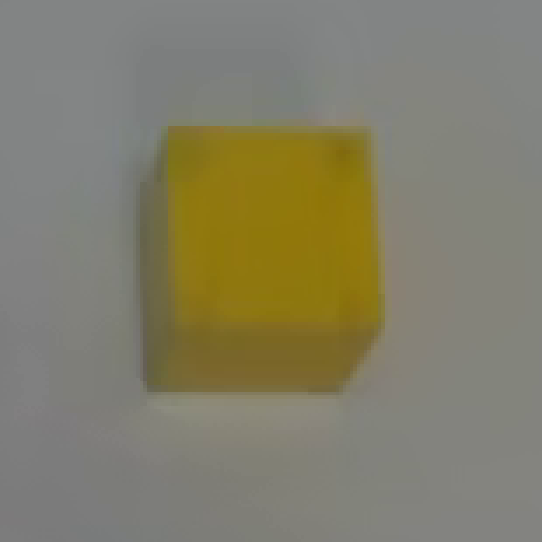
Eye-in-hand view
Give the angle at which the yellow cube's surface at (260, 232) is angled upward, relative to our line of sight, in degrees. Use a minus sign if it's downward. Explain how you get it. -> Normal (right, down, forward): x=0.17, y=-0.41, z=-0.90
Result: 26
